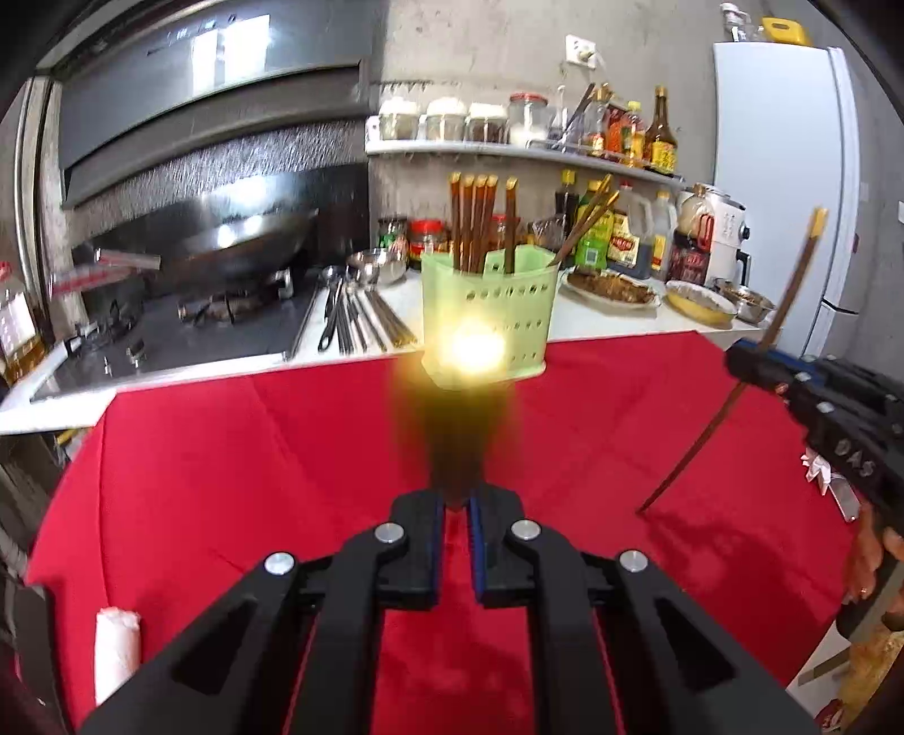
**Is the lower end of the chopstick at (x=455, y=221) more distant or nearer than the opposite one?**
more distant

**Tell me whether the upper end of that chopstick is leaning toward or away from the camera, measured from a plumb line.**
toward

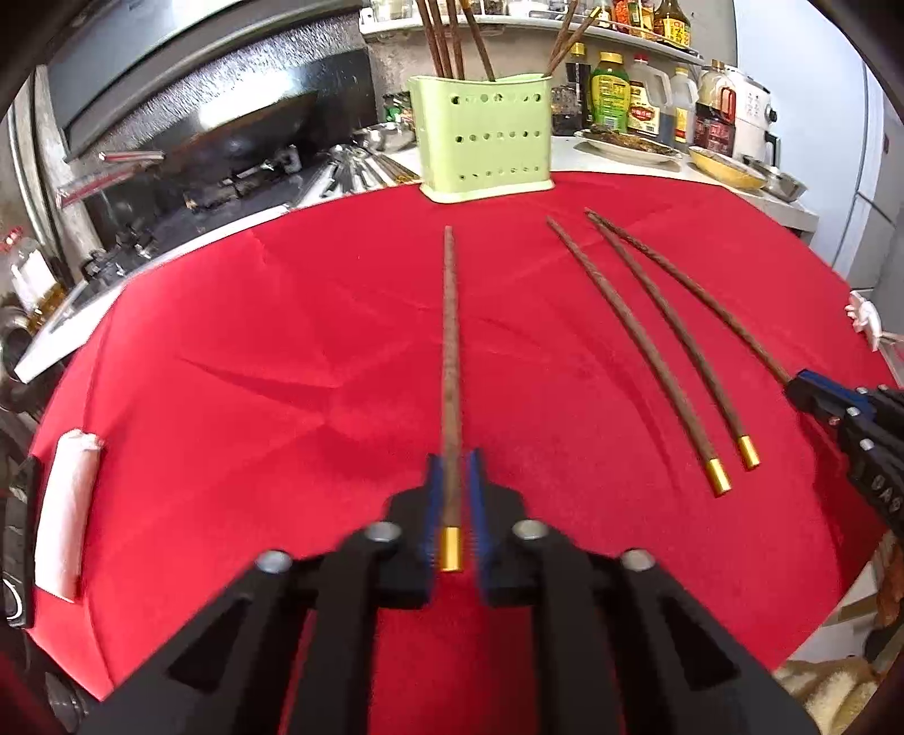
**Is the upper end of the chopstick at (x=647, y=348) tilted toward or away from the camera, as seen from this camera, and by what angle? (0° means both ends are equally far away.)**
away by 43 deg

